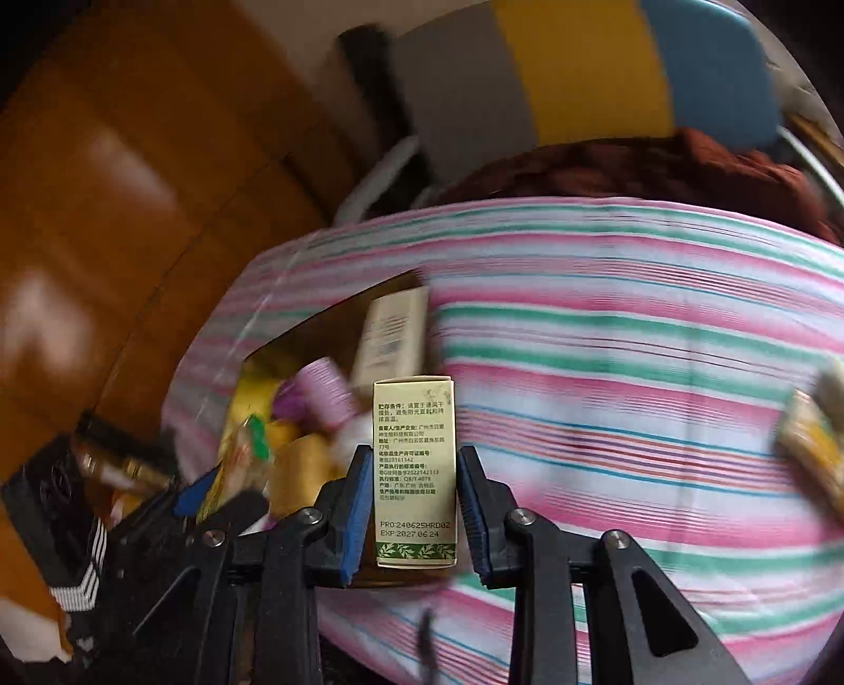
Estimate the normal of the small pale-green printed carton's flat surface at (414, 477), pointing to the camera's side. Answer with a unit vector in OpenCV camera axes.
x=-0.09, y=-0.35, z=-0.93
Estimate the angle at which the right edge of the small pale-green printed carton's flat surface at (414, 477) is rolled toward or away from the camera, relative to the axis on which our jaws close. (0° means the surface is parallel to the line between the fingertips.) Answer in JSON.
{"direction": "toward", "degrees": 6}
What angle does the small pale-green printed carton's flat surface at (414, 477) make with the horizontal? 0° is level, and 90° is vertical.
27 degrees.
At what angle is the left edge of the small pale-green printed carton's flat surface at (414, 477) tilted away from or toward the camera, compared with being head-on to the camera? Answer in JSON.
{"direction": "away", "degrees": 6}
